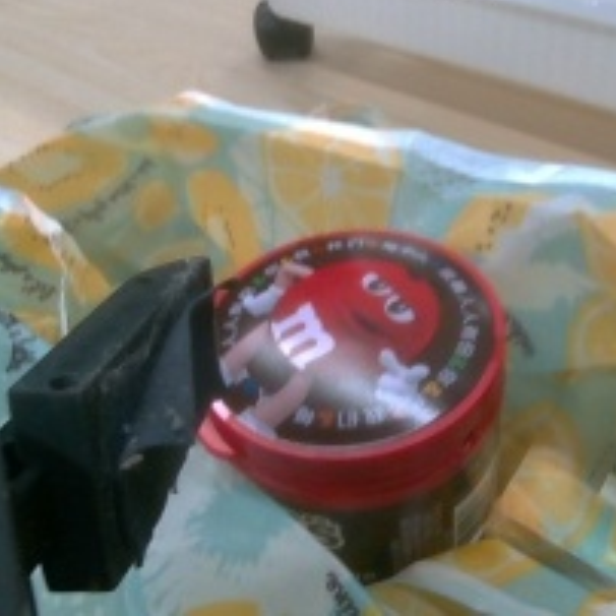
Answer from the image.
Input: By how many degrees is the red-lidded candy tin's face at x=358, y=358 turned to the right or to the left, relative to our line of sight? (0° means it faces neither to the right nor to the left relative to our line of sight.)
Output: Left by 8 deg
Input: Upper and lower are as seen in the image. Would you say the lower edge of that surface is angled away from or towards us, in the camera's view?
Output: Towards
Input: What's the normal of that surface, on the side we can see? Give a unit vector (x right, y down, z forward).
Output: [-0.16, -0.64, -0.75]
